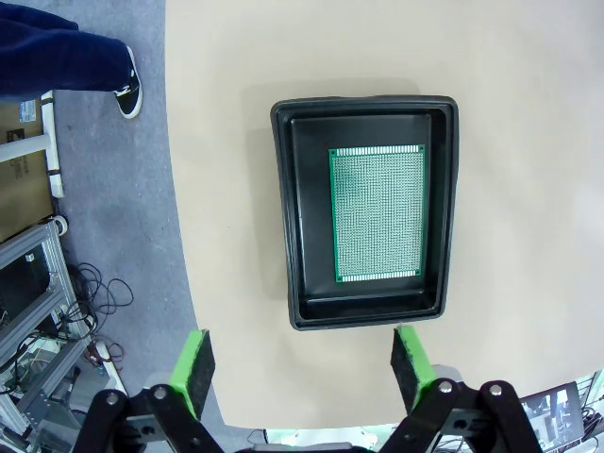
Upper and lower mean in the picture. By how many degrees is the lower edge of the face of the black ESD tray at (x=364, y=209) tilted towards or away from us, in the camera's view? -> 17° away from us.
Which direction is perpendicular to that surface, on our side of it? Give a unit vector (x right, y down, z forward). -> x=-0.01, y=0.34, z=-0.94
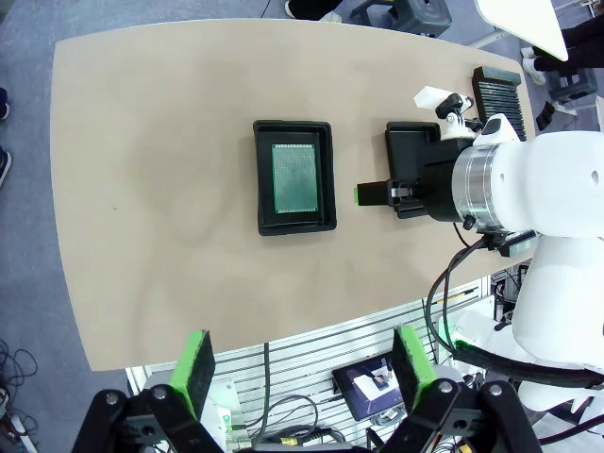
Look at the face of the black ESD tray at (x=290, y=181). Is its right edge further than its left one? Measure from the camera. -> Yep.
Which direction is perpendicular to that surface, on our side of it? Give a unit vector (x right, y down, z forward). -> x=0.32, y=0.06, z=-0.94
